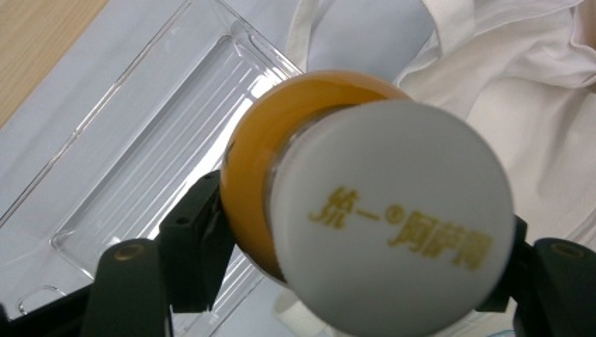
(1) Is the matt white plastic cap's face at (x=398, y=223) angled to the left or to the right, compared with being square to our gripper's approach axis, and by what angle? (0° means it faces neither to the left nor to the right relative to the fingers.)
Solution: 2 degrees right
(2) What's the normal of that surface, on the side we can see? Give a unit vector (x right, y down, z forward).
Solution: [0.03, 0.03, -1.00]
